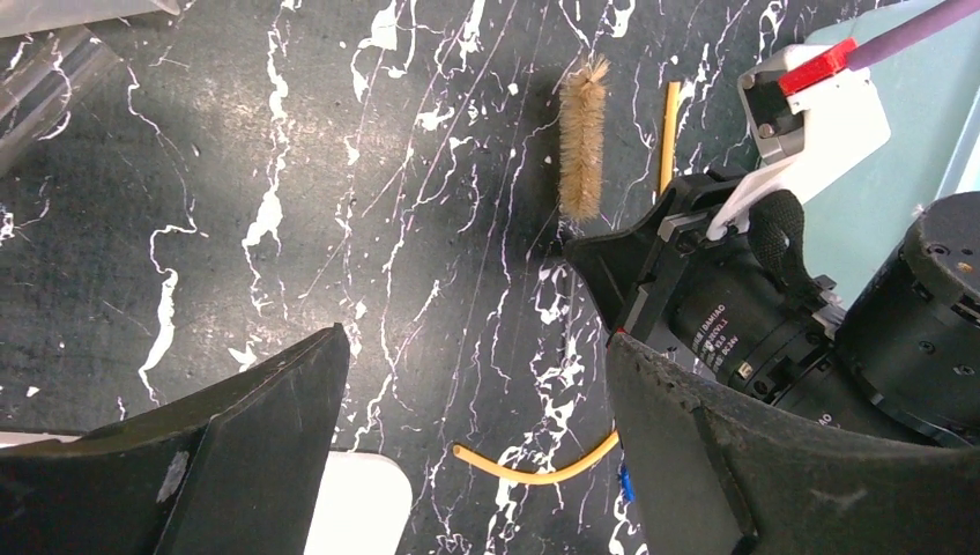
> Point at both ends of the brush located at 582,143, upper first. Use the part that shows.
585,57 and 578,222
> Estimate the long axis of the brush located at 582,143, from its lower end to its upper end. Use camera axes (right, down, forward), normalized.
x=-0.03, y=-0.92, z=-0.38
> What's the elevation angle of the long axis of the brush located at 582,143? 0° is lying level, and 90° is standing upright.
5 degrees.
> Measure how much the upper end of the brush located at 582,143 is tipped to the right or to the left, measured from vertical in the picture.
2 degrees right.
